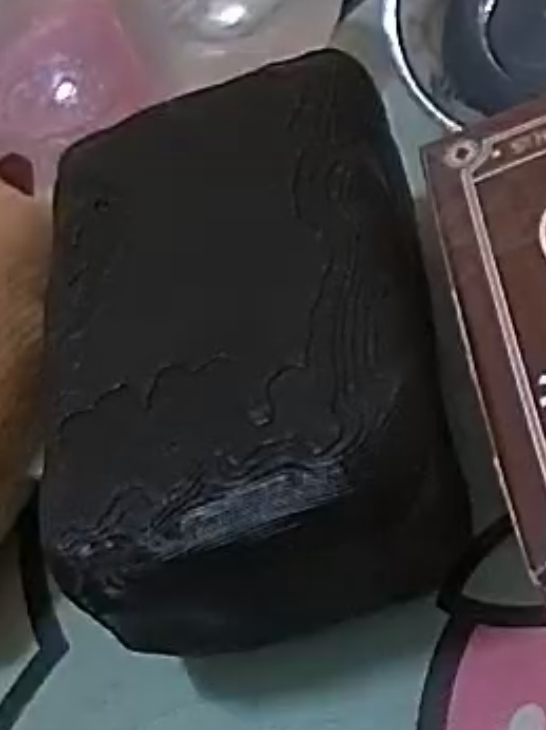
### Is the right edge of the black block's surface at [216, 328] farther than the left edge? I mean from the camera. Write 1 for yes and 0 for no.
0

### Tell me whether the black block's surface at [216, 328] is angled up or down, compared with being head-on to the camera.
up

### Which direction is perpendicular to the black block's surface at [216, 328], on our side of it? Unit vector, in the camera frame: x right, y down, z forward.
(-0.34, -0.55, -0.76)

